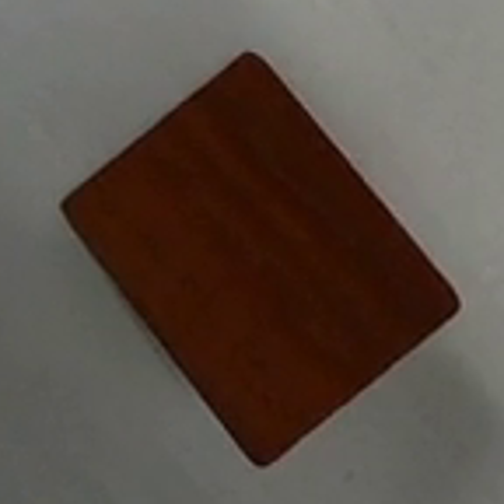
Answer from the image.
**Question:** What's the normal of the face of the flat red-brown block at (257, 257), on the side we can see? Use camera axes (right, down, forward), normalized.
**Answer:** x=-0.18, y=-0.22, z=-0.96

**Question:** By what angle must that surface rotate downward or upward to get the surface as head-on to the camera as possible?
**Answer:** turn it down by 13 degrees

